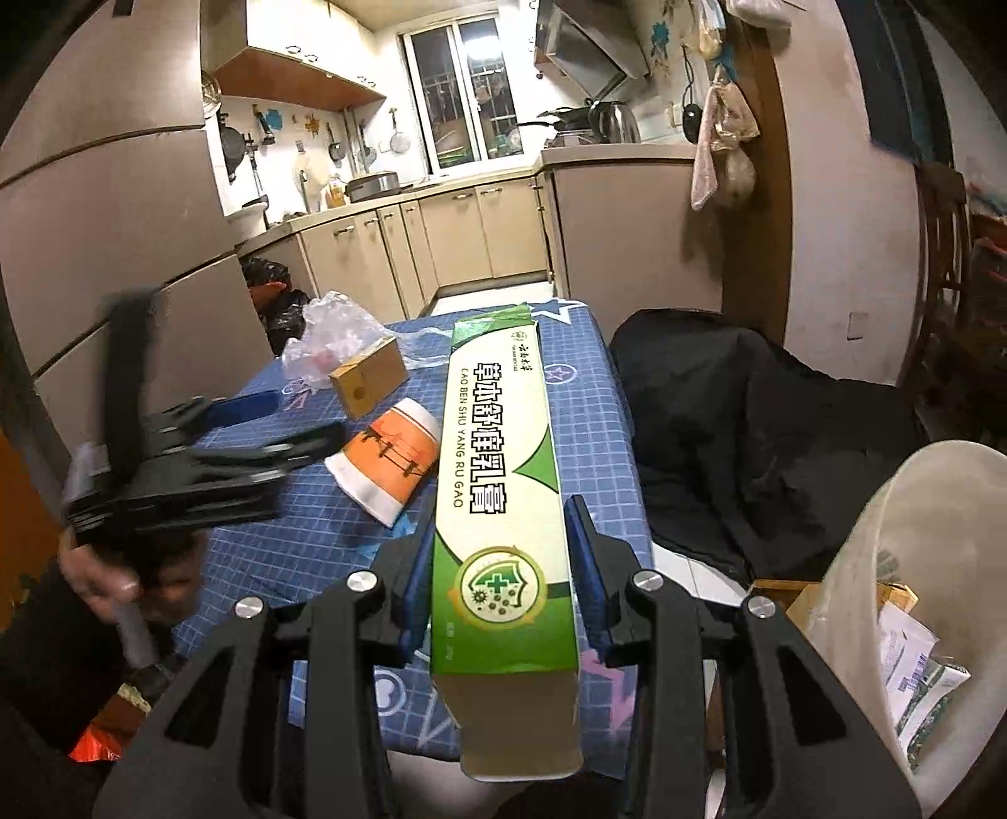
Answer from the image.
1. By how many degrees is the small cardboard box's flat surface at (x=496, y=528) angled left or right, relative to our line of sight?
Left by 6°.
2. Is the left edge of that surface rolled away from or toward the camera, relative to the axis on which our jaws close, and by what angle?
Away by 4°.
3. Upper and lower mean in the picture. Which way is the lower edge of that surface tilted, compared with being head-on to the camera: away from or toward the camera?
Toward.
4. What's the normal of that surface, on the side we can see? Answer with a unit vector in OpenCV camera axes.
x=-0.07, y=-0.69, z=-0.72
